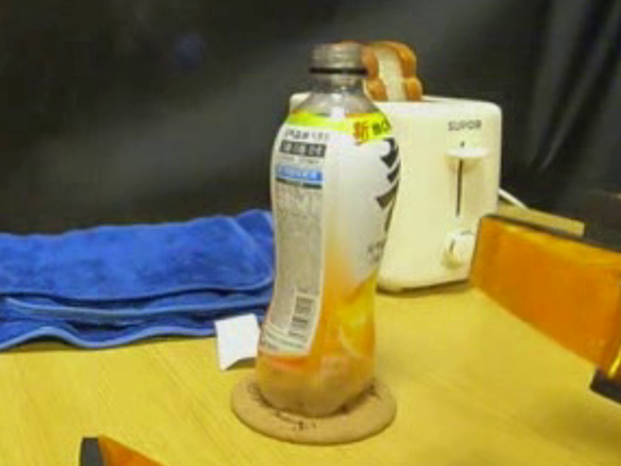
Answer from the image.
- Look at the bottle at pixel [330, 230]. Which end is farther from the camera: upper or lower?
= lower
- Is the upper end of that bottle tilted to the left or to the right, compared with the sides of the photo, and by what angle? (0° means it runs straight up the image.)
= right by 4°
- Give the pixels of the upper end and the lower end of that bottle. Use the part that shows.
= [333, 42] and [308, 417]
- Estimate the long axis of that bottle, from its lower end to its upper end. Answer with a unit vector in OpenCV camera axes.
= (0.04, -0.98, -0.19)
